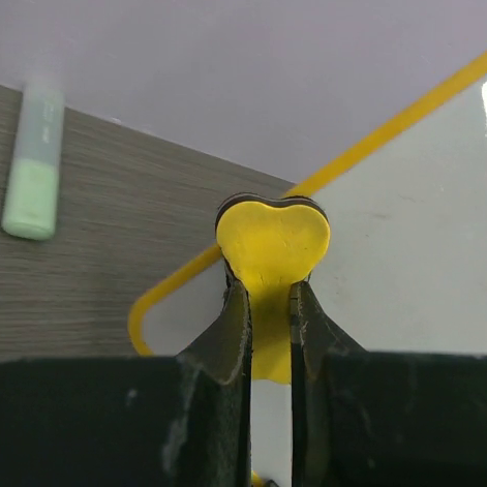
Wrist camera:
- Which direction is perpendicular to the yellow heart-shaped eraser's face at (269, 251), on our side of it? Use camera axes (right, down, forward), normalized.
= (-0.01, 0.19, -0.98)
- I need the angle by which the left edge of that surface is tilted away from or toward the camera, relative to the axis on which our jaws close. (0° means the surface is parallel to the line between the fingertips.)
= 5 deg toward
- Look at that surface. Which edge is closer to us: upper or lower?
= Upper
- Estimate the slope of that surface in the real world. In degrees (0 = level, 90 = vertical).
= 58 deg
